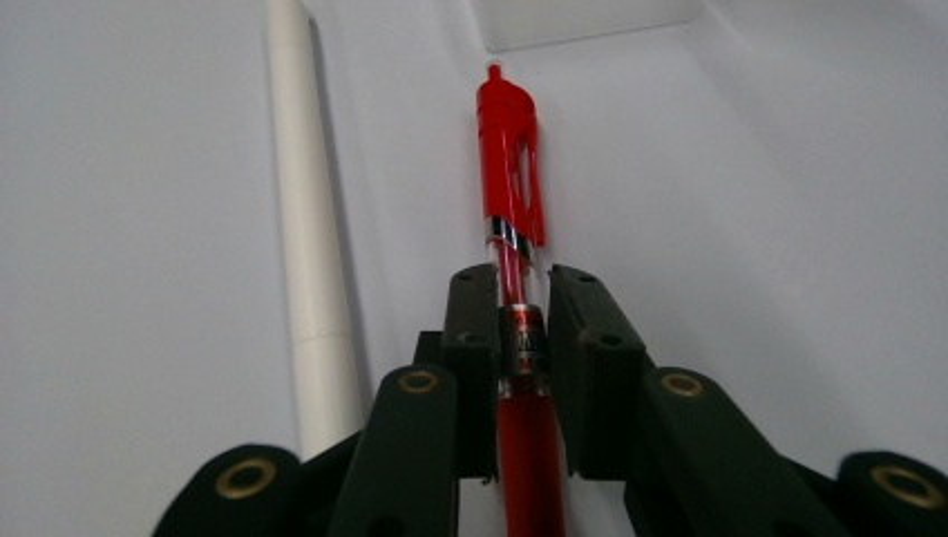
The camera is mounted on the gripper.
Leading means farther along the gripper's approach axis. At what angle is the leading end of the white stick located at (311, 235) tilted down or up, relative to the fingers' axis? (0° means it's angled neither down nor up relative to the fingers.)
47 degrees up
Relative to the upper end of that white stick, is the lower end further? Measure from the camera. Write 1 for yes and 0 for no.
0
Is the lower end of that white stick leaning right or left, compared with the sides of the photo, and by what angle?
6 degrees right
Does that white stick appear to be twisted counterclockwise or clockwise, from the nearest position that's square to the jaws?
counterclockwise
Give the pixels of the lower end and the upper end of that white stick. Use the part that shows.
(334, 451) and (286, 0)
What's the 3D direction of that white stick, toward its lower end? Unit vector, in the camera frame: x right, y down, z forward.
[0.23, 0.89, -0.40]
